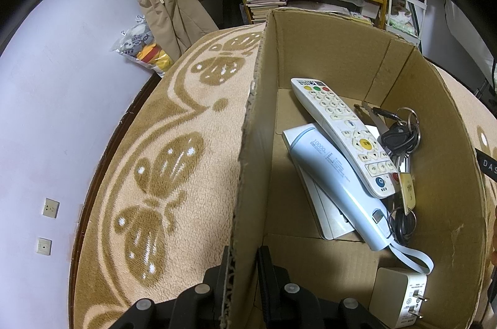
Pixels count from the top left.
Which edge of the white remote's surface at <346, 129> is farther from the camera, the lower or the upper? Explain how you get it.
Normal (right, down, forward): (-0.06, -0.58, -0.82)
Result: the upper edge
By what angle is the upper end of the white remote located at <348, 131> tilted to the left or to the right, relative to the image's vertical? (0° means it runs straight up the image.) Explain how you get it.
Ends: upper <294, 75>; lower <391, 196>
Result: 39° to the left
